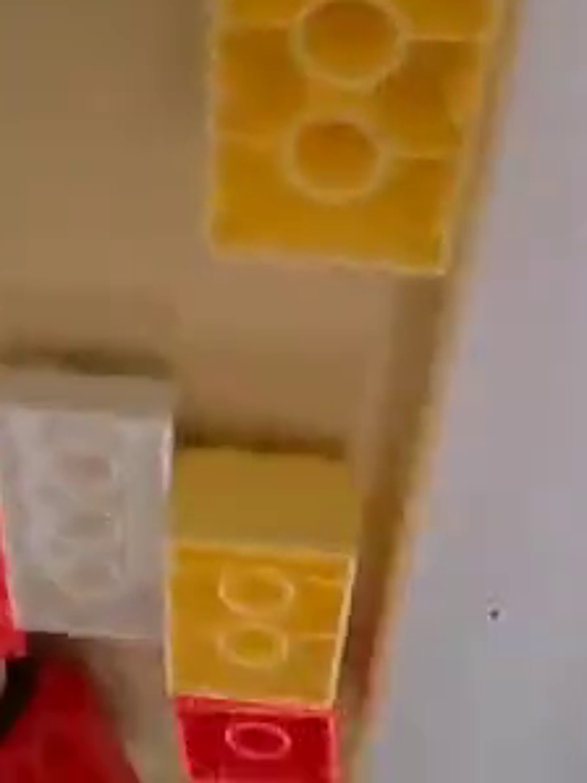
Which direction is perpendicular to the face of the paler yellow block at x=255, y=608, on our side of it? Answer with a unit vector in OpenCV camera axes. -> x=-0.07, y=0.72, z=-0.69
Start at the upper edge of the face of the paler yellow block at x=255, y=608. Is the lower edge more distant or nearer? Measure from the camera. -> More distant.
